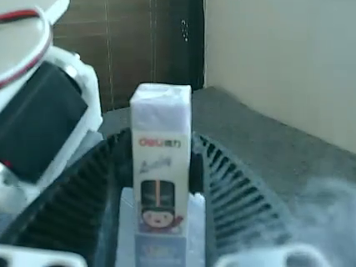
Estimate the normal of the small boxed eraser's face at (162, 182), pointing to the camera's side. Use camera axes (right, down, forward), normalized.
[-0.08, 0.35, -0.93]
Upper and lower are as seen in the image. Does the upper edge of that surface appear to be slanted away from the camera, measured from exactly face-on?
no
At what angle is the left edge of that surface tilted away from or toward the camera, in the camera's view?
8 degrees away
